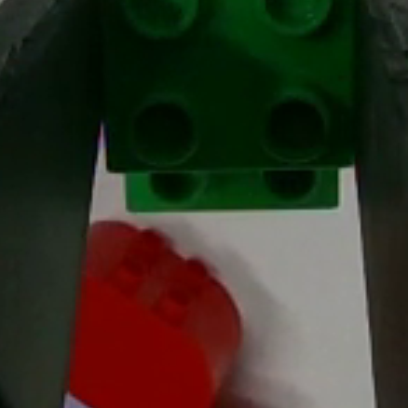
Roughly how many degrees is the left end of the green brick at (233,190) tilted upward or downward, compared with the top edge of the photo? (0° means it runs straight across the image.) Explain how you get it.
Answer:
Ends: left (126,194); right (339,187)
Result: down by 2°
